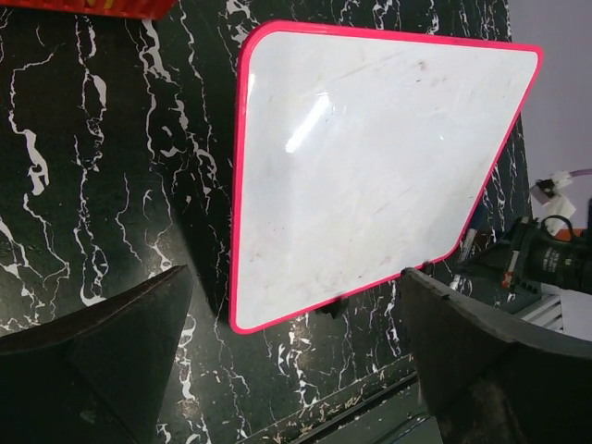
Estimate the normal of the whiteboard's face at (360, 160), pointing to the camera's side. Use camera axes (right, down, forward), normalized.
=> [0.52, 0.53, -0.67]
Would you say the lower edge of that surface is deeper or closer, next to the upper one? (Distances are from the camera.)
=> Deeper.
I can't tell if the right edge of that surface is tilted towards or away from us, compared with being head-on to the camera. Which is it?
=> Away.
